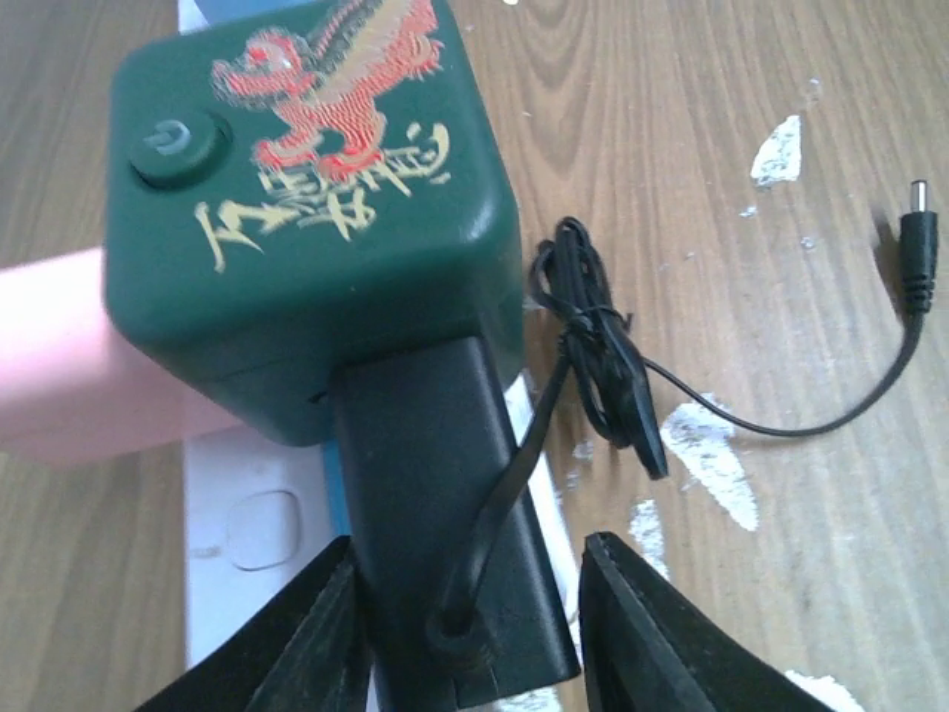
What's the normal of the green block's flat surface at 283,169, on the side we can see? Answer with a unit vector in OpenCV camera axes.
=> (-0.09, -0.38, -0.92)
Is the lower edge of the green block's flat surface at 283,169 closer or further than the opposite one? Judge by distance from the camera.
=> Closer
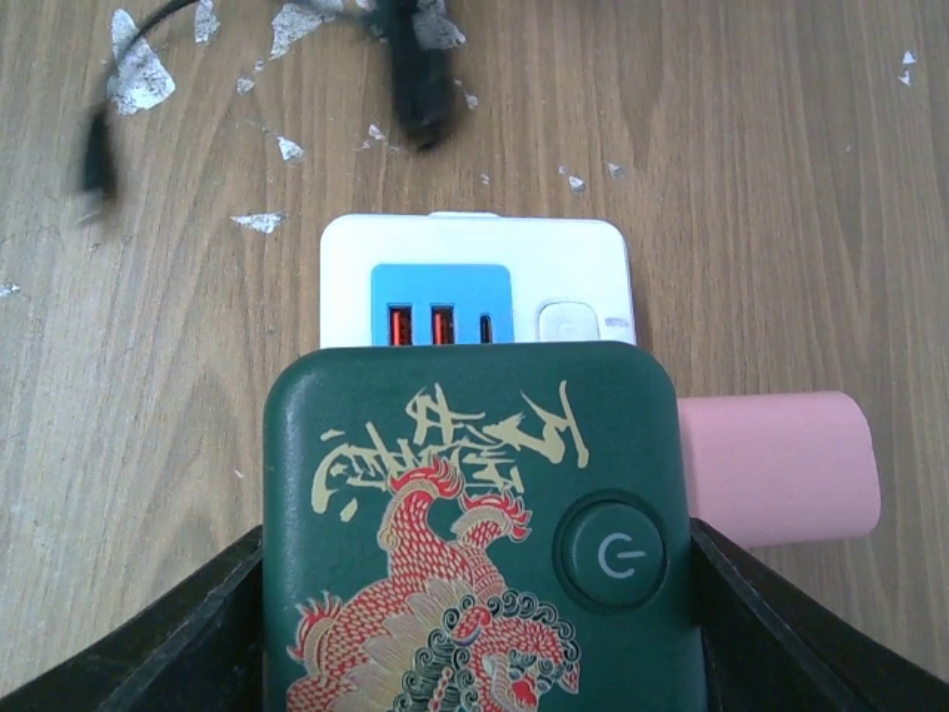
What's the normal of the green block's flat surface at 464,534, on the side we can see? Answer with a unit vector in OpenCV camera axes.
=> (0.10, -0.18, -0.98)
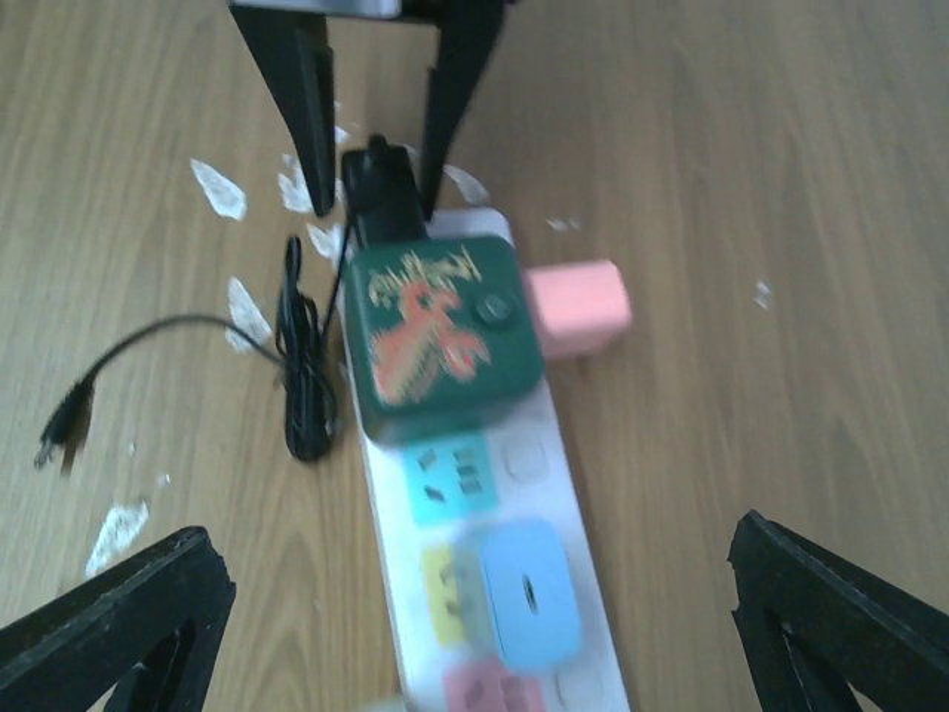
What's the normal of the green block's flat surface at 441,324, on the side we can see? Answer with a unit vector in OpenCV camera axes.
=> (0.19, -0.31, -0.93)
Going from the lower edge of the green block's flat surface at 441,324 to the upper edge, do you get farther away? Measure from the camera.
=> Yes
